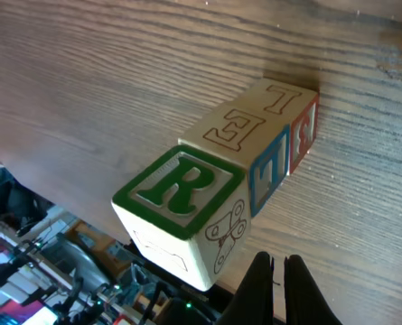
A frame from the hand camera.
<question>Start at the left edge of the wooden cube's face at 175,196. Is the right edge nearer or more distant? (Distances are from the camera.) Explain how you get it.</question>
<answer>Normal (right, down, forward): [-0.15, -0.70, -0.70]
Result: nearer</answer>
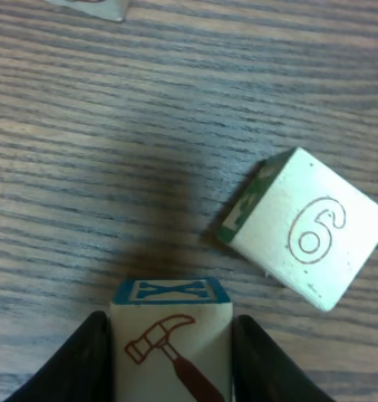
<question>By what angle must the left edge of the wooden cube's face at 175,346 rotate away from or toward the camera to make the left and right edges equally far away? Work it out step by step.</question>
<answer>Normal (right, down, forward): [0.08, -0.02, -1.00]
Result: turn it 3° away from the camera</answer>
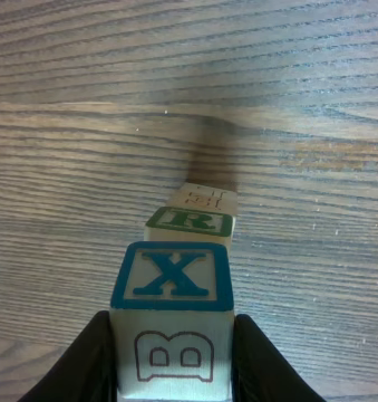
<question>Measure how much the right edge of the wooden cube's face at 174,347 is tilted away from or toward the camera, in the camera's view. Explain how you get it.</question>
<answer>Normal (right, down, forward): [-0.03, 0.28, -0.96]
Result: 5° toward</answer>
